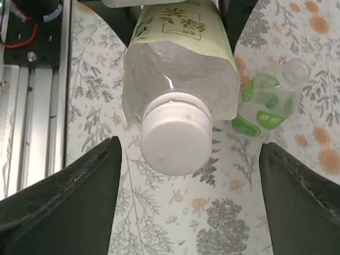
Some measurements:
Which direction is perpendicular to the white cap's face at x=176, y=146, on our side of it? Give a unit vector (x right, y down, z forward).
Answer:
[0.04, 0.57, -0.82]
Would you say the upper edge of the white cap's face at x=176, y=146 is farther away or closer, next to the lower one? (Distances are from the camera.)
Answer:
closer
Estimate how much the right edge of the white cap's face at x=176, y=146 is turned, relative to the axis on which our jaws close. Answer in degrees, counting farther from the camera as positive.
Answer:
6
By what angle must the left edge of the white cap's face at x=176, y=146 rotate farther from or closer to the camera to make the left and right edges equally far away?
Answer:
turn it farther from the camera by 4 degrees
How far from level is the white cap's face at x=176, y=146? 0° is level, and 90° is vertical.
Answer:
57 degrees
